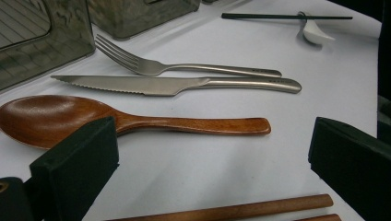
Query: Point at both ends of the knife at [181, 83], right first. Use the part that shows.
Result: [301, 83] and [51, 84]
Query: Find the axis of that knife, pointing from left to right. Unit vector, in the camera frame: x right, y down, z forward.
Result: (0.96, -0.04, 0.29)
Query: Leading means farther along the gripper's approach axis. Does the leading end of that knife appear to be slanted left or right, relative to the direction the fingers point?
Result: right
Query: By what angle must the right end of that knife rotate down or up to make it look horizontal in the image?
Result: 0 degrees
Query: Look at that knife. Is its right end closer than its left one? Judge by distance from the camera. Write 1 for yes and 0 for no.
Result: 0
